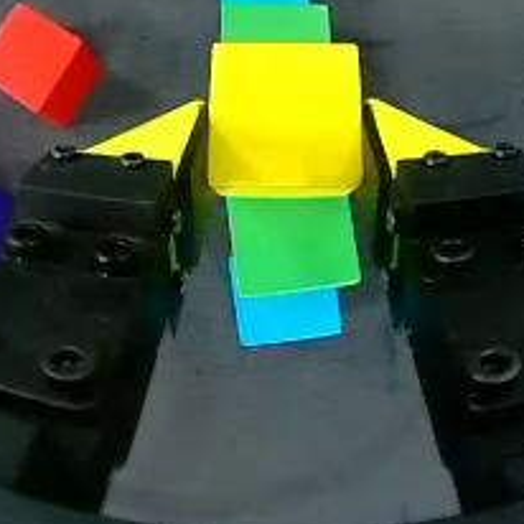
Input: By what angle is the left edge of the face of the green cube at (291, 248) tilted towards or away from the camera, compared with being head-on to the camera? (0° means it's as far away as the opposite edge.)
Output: 4° towards
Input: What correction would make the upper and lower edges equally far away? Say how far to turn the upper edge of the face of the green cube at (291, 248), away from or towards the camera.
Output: turn it 3° away from the camera
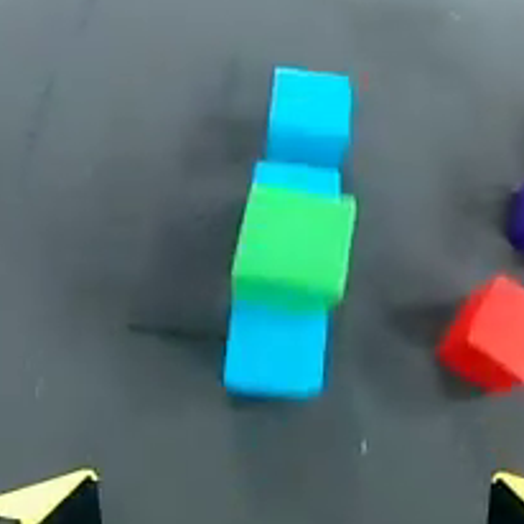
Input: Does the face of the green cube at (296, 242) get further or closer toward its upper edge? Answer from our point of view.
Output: further
